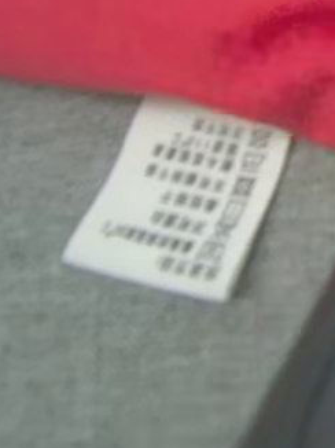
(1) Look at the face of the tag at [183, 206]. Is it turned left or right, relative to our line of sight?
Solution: Left.
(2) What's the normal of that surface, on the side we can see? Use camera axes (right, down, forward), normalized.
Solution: (-0.58, -0.22, -0.78)
